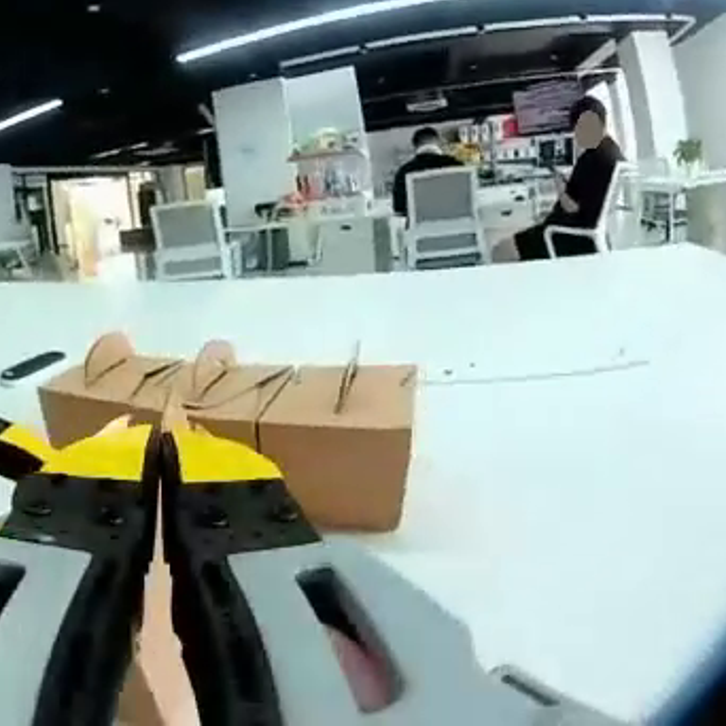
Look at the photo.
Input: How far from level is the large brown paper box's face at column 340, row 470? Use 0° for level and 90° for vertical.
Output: 90 deg
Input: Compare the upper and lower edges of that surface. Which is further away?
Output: Lower
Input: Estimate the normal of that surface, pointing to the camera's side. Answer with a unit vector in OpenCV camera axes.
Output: [-0.07, 0.38, -0.92]
